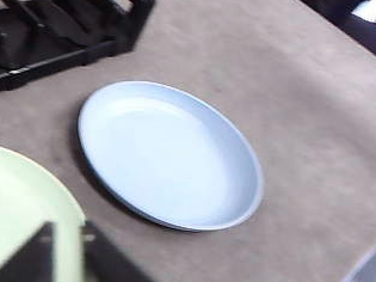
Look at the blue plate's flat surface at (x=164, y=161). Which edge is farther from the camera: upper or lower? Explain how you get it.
Normal (right, down, forward): [0.42, -0.66, -0.62]
Result: The upper edge.
